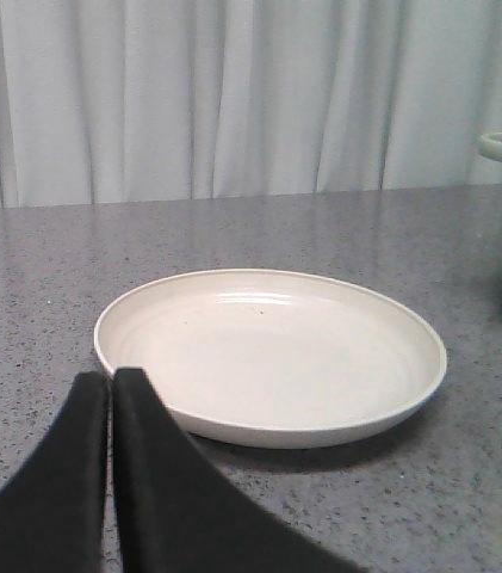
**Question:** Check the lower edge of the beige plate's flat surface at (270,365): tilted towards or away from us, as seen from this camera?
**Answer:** towards

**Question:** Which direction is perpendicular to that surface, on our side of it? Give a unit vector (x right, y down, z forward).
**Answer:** (0.02, -0.91, -0.42)

